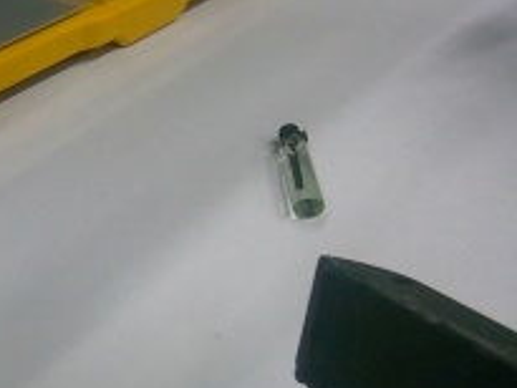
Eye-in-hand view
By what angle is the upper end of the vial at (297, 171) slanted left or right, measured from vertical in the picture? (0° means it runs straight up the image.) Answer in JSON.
{"direction": "left", "degrees": 13}
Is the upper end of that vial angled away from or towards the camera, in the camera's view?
away
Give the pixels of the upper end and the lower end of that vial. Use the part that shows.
(286, 124) and (308, 218)
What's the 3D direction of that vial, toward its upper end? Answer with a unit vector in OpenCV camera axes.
(-0.09, -0.62, 0.78)
